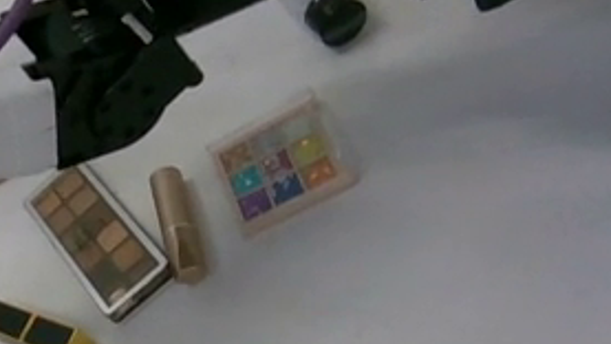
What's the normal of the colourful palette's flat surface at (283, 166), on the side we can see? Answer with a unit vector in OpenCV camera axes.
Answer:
[-0.30, -0.53, -0.79]
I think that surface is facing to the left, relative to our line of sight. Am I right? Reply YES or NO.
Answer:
YES
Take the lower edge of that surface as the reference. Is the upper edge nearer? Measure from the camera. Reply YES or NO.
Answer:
NO
